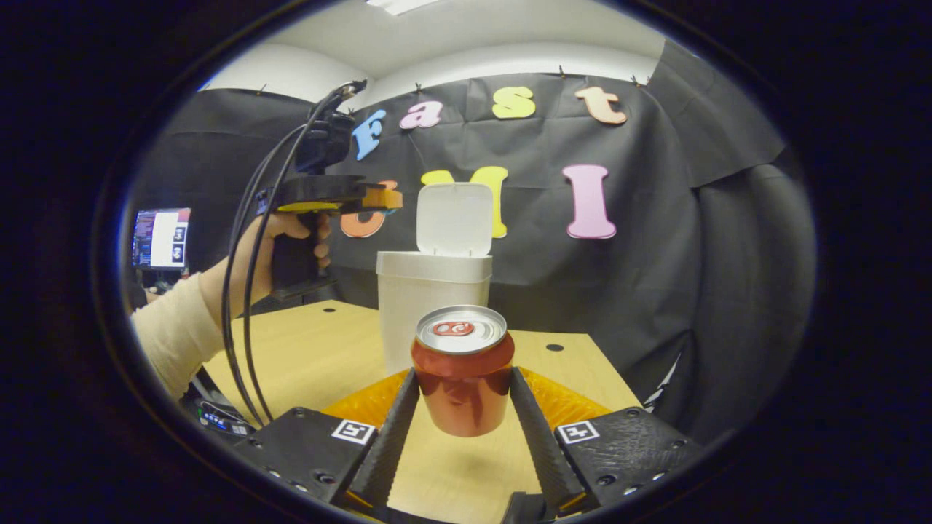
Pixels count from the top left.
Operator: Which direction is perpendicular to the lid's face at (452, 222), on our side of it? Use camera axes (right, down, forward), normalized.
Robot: (-0.24, 0.14, -0.96)
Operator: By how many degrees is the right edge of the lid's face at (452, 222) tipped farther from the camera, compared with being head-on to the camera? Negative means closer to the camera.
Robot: -17
